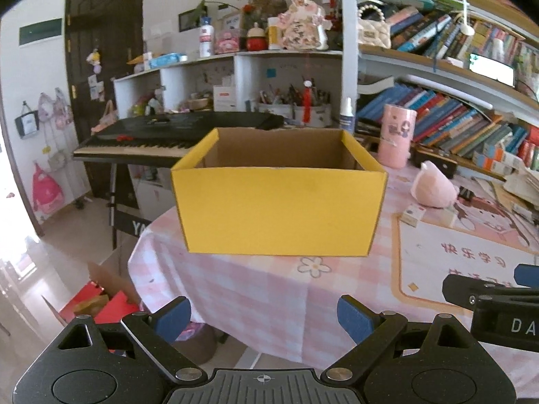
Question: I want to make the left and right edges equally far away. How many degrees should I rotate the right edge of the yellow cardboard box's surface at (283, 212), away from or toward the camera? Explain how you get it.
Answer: Normal (right, down, forward): [-0.04, 0.49, -0.87]
Result: 0°

